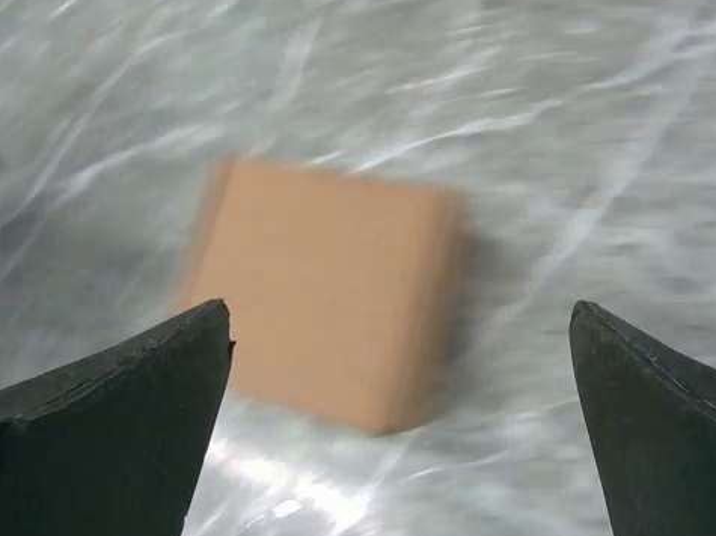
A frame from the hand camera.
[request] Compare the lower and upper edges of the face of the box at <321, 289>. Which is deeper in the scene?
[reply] upper
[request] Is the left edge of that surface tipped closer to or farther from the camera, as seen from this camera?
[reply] farther
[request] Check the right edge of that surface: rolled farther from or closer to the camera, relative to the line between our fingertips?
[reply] closer
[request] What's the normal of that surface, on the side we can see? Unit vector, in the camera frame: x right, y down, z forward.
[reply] [-0.33, -0.21, -0.92]
